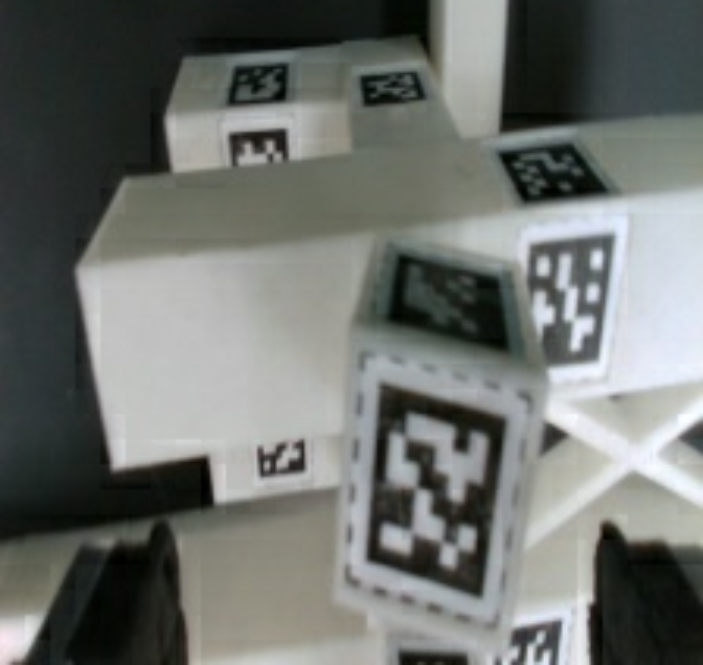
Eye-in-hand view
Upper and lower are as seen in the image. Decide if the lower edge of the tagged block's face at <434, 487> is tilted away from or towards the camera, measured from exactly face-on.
away
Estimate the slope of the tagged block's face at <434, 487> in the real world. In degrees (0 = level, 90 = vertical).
16 deg
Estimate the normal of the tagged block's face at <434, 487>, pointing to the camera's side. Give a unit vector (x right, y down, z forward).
x=-0.20, y=0.37, z=-0.91
